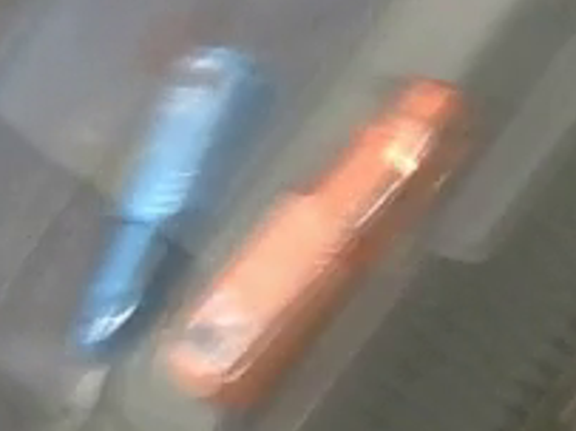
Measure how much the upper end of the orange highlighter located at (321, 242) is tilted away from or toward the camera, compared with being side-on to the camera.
Away from the camera by 4°.
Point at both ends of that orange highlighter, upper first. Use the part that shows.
(457, 90) and (189, 391)
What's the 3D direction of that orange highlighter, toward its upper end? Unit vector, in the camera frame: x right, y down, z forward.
[0.67, -0.74, 0.06]
